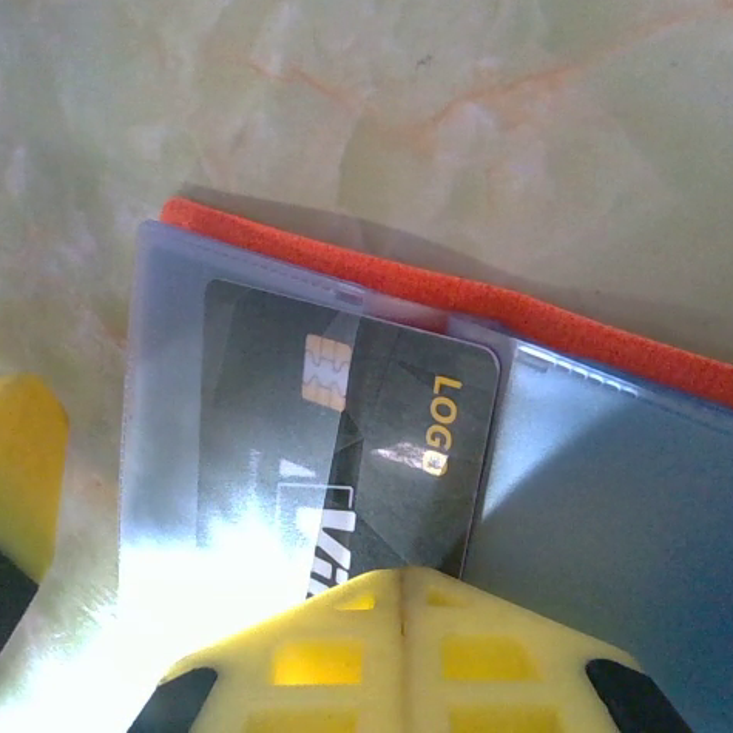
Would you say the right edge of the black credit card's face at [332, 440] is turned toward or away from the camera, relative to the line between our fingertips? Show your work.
Normal (right, down, forward): (-0.55, 0.18, -0.81)
Line between the fingertips: (1.00, -0.03, -0.05)
Result: toward
